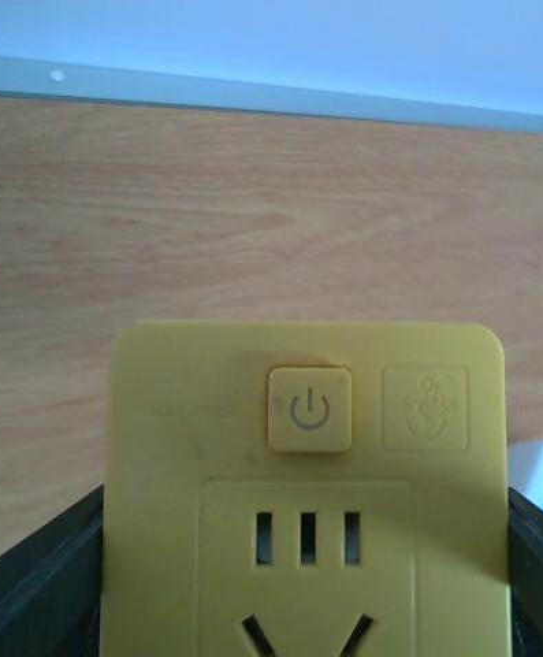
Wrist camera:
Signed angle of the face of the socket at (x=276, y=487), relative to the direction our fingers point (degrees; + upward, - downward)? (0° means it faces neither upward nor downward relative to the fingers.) 36
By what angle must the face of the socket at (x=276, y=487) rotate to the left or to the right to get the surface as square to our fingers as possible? Turn it to the left by 4 degrees.
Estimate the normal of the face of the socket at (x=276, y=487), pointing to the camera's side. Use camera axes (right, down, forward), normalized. x=-0.02, y=-0.16, z=-0.99
